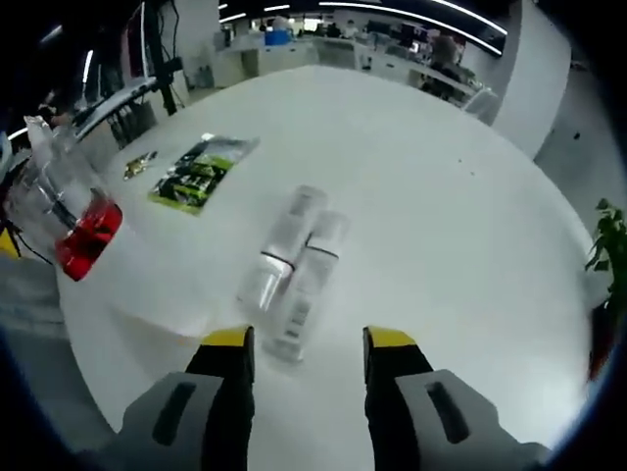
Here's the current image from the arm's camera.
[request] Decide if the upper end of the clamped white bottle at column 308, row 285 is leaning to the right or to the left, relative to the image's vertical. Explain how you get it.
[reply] Ends: upper column 334, row 211; lower column 281, row 359
Result: Right
